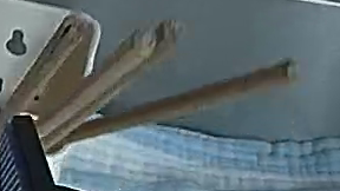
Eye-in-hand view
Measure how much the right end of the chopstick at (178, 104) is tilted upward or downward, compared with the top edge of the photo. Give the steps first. Ends: right (295, 67); left (58, 137)
Result: 17° up
